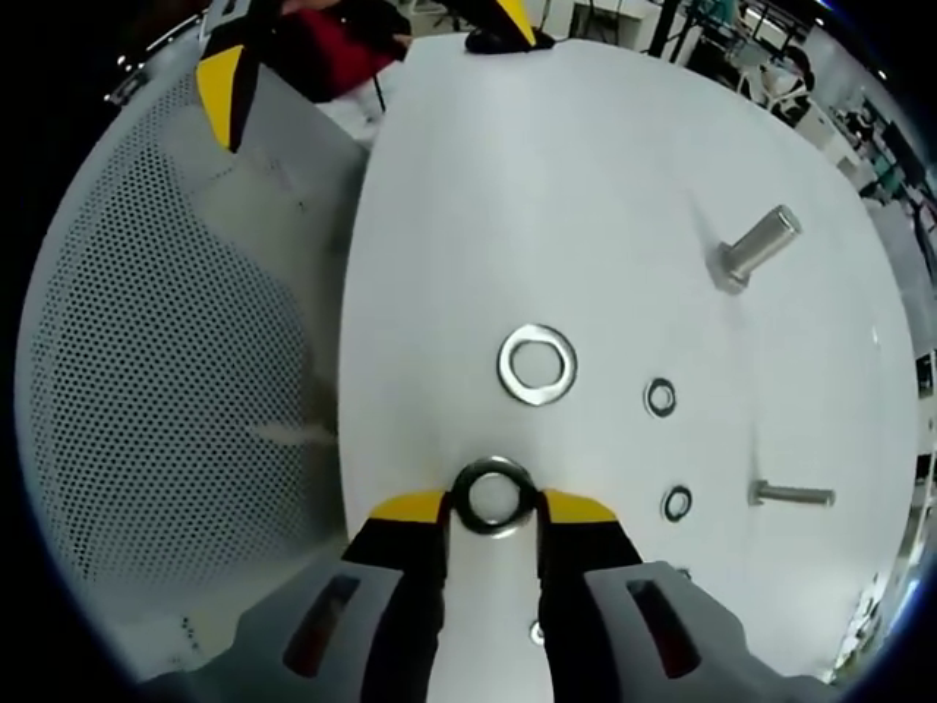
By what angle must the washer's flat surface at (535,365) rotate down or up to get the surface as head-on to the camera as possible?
Turn it down by 13°
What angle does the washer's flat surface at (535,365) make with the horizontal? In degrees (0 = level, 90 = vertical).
0°
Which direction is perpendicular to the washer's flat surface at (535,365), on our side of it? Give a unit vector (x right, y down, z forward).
x=-0.05, y=-0.26, z=-0.96
